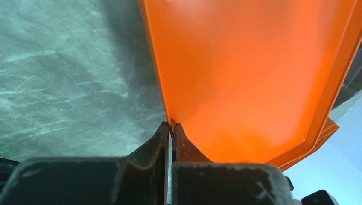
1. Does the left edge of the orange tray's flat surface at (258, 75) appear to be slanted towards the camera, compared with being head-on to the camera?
Yes.
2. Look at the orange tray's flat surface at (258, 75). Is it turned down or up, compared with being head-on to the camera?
Down.
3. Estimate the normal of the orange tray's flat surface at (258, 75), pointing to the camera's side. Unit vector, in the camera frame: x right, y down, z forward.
x=0.34, y=0.55, z=-0.77
